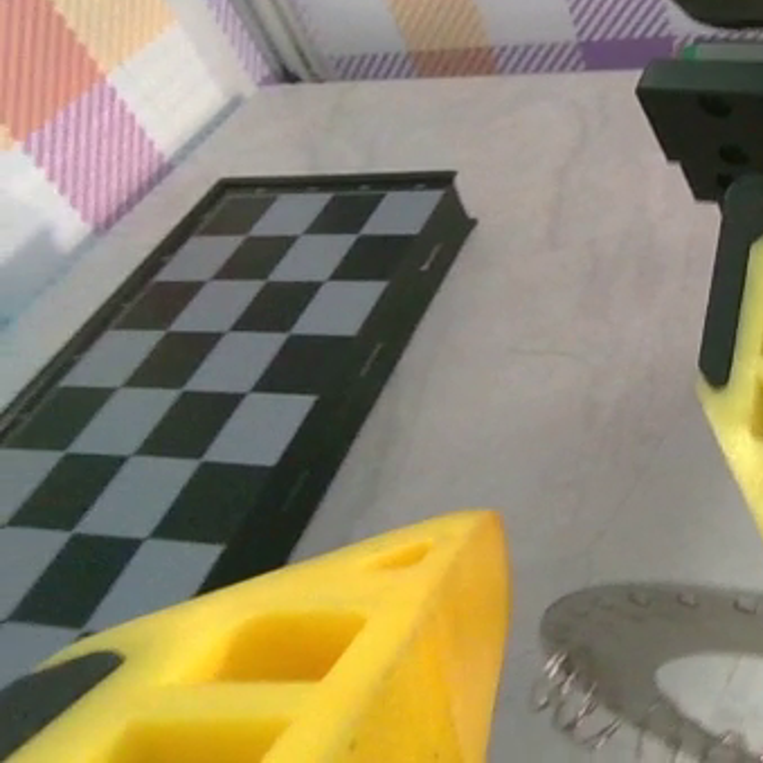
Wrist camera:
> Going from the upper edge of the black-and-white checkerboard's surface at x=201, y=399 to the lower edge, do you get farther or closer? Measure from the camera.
Closer
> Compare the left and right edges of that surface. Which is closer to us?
Right
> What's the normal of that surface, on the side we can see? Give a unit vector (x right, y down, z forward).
(-0.39, -0.65, -0.66)
